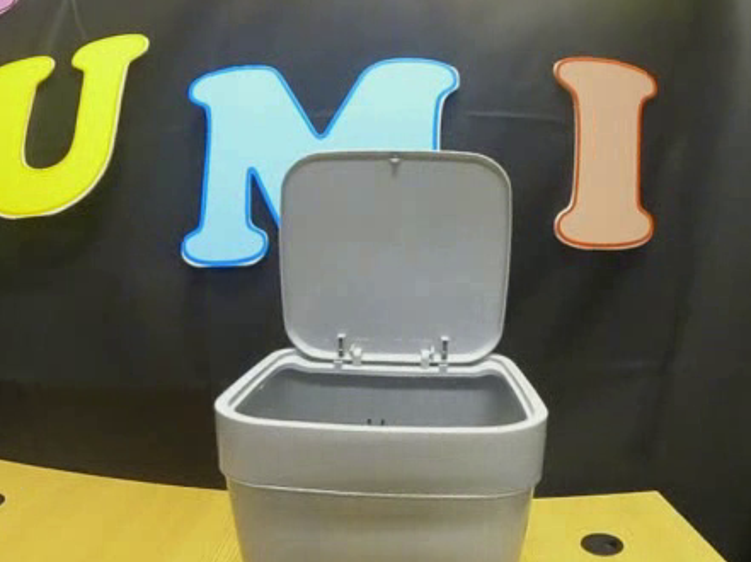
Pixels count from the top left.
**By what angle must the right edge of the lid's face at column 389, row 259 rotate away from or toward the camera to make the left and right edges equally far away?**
Turn it away from the camera by 3°.

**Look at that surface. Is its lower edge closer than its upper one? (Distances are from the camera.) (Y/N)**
N

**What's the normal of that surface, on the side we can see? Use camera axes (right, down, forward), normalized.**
[-0.07, 0.20, -0.98]

